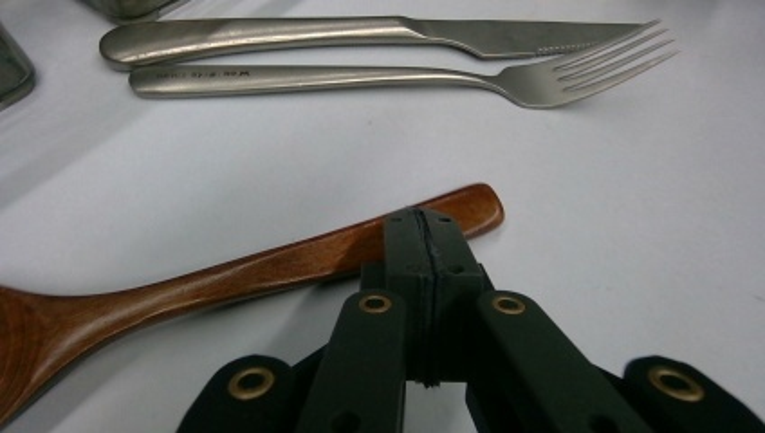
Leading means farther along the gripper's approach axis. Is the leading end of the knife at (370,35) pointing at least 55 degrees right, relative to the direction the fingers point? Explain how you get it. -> Ends: right (634,39); left (96,33)
Axis, left to right (right, down, forward): (0.97, -0.10, 0.23)
Fingers: (0.00, -0.30, 0.95)
Result: Yep.
